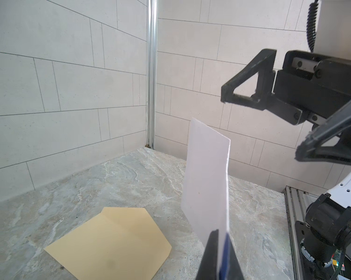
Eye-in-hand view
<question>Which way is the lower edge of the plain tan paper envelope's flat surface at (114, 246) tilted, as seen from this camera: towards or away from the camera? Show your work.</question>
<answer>Normal (right, down, forward): x=0.07, y=-0.94, z=-0.34
Result: Towards the camera.</answer>
